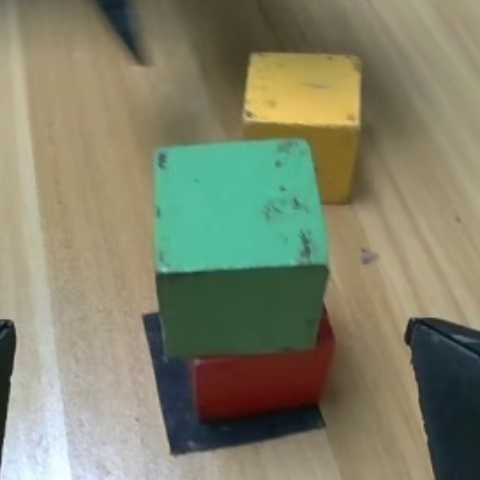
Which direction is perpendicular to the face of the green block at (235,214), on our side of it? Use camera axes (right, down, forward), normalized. [0.05, -0.61, -0.79]
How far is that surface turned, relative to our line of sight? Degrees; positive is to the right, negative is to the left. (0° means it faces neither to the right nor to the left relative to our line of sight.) 3
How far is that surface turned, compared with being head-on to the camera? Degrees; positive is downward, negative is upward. -40
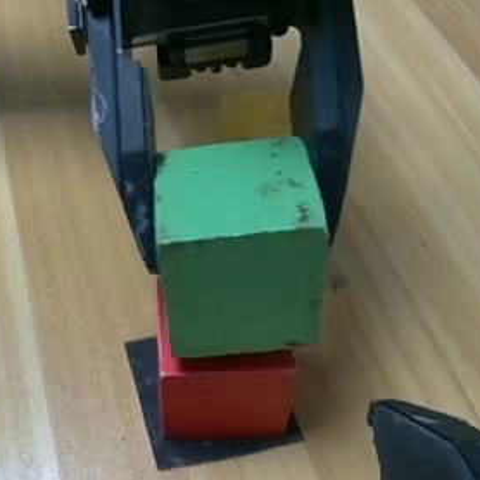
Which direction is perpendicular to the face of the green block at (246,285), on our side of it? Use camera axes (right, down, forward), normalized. [0.11, 0.58, -0.81]
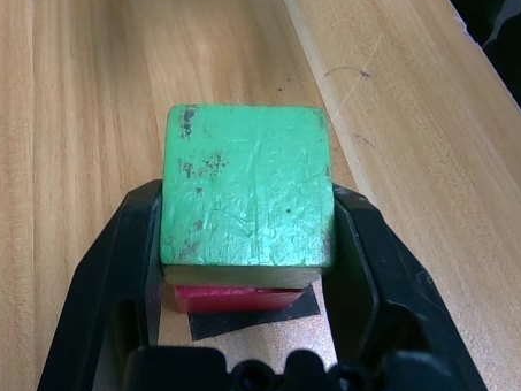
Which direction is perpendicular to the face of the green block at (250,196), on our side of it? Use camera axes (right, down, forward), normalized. [0.10, -0.34, -0.94]
